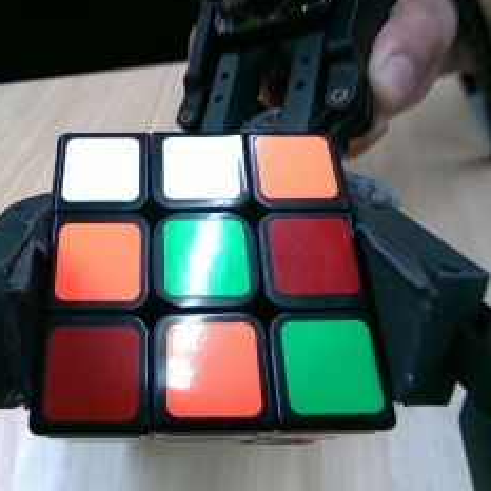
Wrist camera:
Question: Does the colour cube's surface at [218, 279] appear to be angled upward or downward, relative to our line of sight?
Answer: Up

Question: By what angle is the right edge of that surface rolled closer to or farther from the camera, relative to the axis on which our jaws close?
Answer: 0 degrees

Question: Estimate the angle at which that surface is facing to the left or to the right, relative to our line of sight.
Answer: Right by 6 degrees

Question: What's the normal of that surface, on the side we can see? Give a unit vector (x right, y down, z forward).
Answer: (0.15, -0.44, -0.89)

